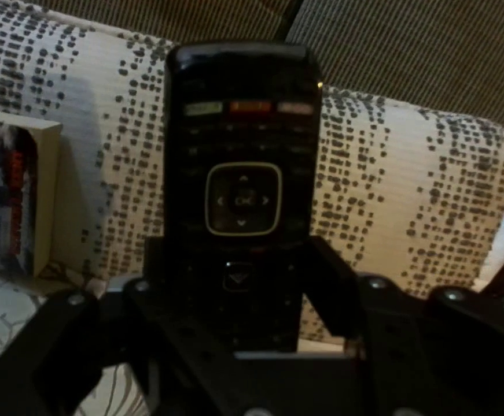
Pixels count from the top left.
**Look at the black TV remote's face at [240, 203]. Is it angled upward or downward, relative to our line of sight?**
downward

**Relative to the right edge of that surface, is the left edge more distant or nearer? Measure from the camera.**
nearer

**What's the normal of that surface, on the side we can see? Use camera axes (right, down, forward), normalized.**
x=0.26, y=0.25, z=-0.93

